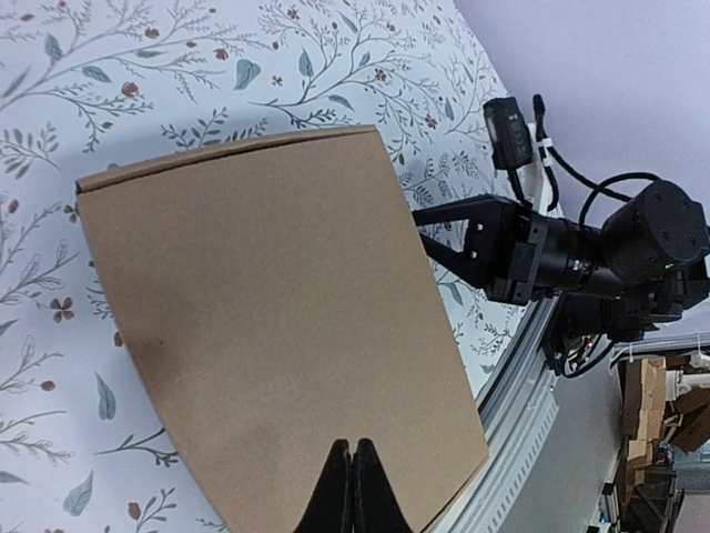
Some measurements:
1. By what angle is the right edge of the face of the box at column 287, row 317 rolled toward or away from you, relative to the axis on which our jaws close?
away from me by 37°
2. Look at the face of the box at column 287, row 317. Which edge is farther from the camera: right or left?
the right edge
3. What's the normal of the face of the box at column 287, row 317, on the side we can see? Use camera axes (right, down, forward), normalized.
x=0.60, y=-0.16, z=-0.78
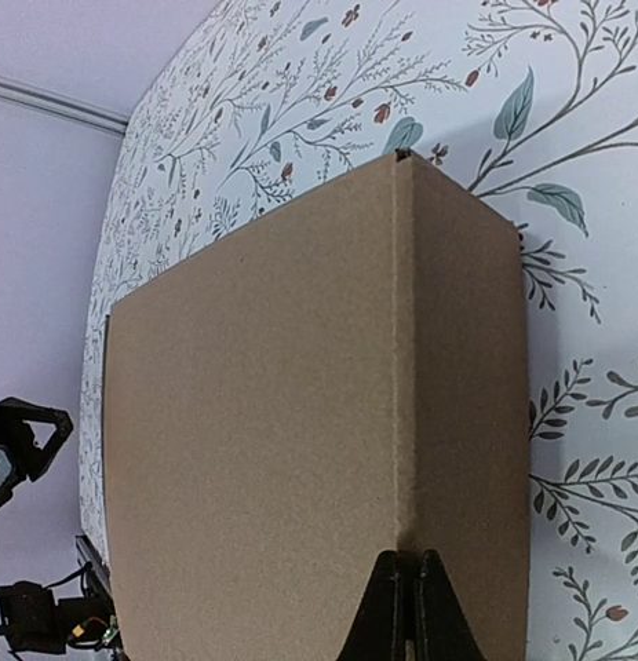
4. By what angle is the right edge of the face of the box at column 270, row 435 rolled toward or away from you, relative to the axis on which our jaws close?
toward me by 38°
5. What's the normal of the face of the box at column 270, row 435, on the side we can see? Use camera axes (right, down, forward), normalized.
x=-0.75, y=-0.14, z=-0.64
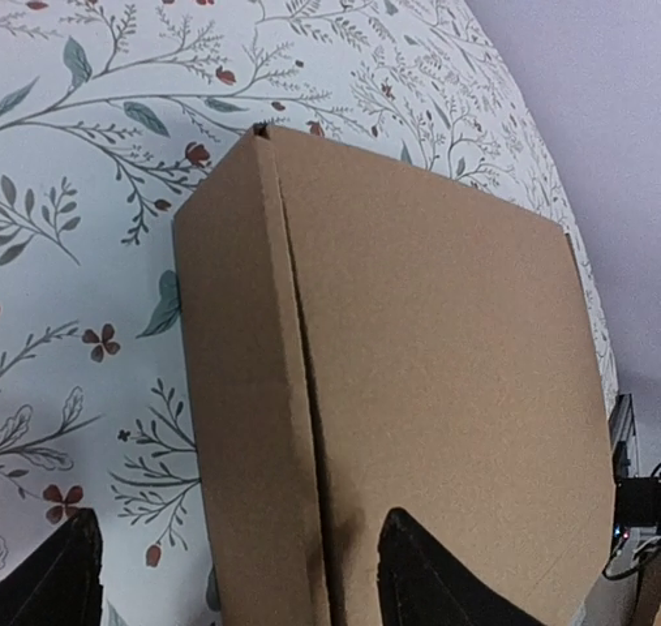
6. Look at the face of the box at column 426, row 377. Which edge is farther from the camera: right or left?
the right edge
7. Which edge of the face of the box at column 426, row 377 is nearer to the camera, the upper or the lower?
the lower edge
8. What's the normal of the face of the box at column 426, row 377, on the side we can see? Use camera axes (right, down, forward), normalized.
x=0.63, y=-0.22, z=-0.74
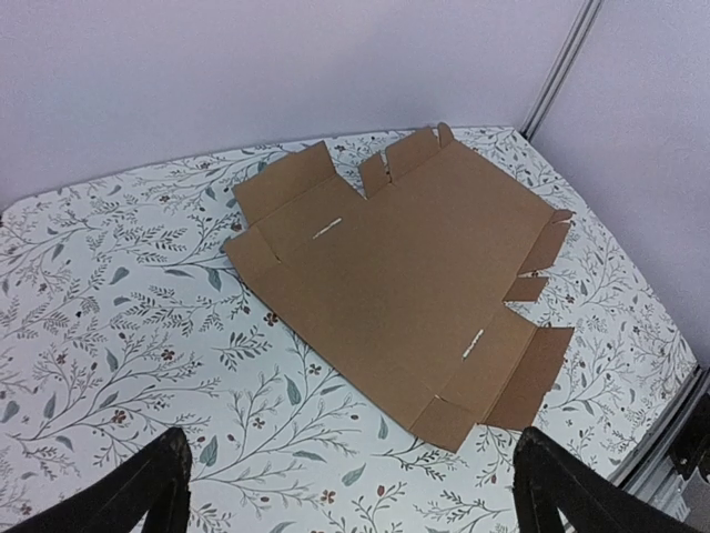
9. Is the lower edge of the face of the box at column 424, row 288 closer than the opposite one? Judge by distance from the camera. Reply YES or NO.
YES
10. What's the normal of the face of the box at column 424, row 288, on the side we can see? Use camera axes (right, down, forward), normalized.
x=0.19, y=-0.58, z=-0.79
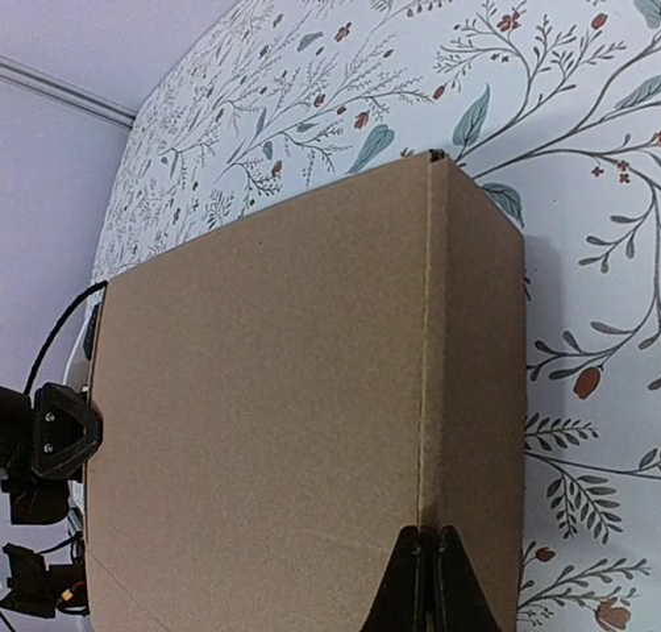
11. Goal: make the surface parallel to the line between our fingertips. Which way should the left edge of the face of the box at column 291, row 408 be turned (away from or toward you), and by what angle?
turn it toward me by 31°
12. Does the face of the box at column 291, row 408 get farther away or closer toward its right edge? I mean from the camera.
closer
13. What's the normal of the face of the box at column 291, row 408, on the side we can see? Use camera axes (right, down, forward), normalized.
x=-0.68, y=-0.21, z=-0.71
